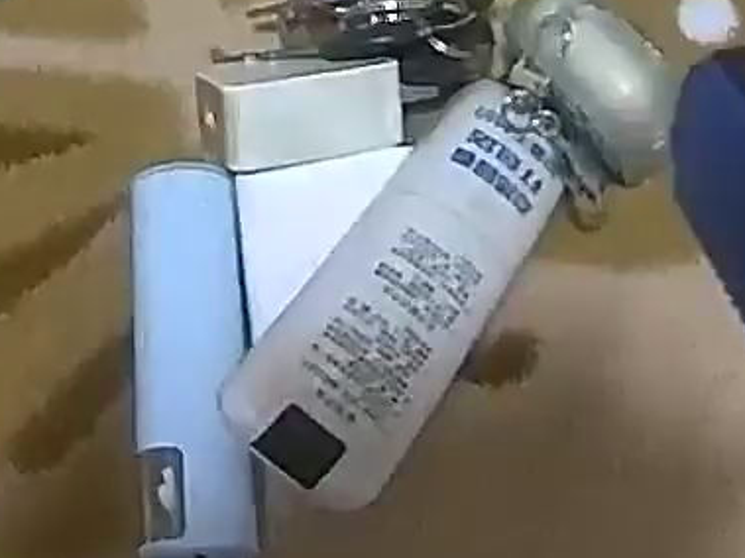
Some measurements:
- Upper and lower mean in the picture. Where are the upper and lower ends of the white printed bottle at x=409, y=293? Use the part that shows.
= x=537, y=104 and x=271, y=473
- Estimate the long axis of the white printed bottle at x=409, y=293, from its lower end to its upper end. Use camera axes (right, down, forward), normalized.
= x=0.47, y=-0.64, z=0.61
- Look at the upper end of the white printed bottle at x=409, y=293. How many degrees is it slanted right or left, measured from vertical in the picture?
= right by 36°
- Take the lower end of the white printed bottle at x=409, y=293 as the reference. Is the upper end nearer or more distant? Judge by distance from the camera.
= more distant
